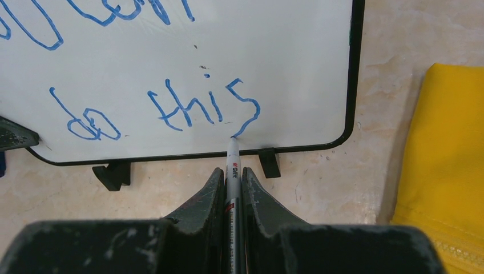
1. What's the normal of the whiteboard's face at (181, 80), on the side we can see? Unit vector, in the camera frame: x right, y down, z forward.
x=-0.14, y=0.68, z=-0.72
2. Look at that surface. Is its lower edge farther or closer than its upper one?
Farther.
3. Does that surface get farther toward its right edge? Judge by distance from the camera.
No.
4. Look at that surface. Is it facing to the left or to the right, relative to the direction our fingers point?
Left.
